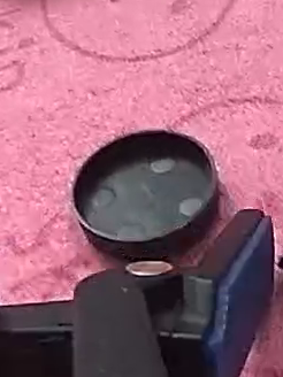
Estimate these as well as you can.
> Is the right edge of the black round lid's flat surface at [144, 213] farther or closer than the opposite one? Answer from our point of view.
closer
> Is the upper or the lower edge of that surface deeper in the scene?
upper
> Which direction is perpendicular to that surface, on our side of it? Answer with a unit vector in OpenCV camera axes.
[-0.23, -0.66, -0.72]
